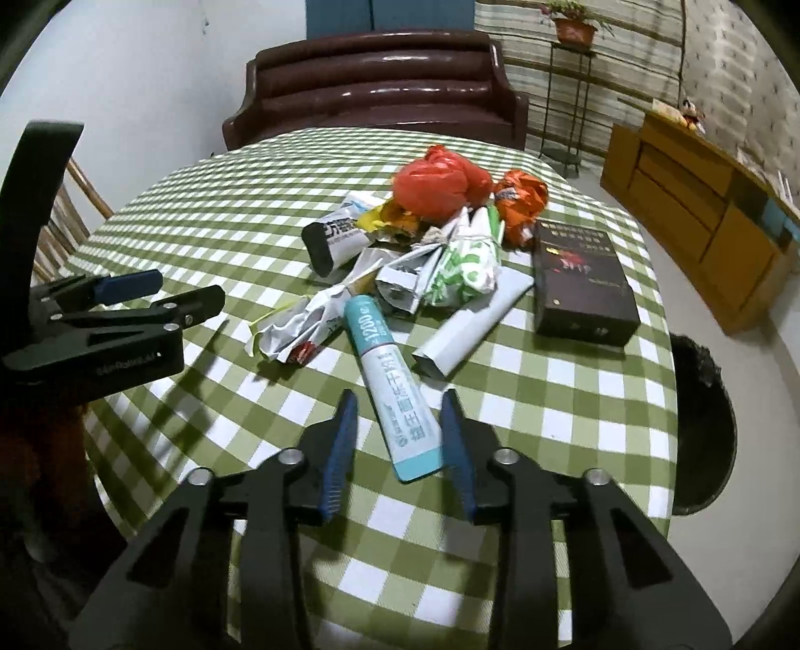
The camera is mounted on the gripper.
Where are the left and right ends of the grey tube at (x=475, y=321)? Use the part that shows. (x=422, y=370) and (x=527, y=271)
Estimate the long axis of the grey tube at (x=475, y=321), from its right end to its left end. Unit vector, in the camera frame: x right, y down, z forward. [-0.70, 0.54, -0.47]
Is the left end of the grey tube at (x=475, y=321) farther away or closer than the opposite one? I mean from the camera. closer
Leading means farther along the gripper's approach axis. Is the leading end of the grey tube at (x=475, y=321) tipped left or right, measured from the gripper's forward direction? right
